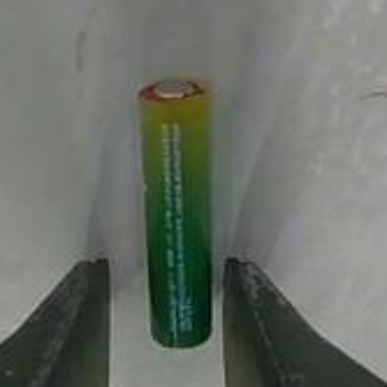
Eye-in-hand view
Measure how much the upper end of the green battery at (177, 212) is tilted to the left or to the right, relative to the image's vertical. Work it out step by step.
Ends: upper (174, 79); lower (179, 346)
Result: Left by 1 degree.

